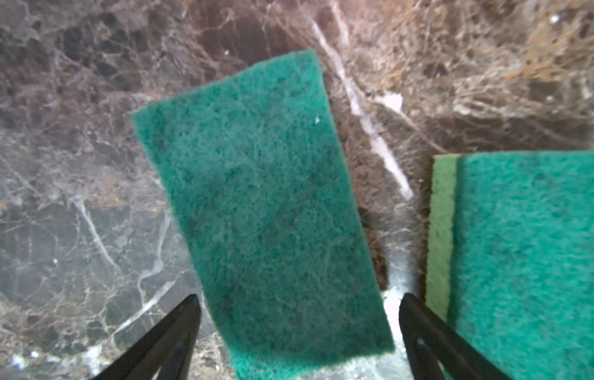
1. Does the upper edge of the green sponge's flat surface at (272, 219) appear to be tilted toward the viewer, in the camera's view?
yes
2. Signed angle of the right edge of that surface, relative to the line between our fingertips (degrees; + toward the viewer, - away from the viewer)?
2
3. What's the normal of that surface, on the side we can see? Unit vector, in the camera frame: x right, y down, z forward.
(-0.03, 0.16, -0.99)
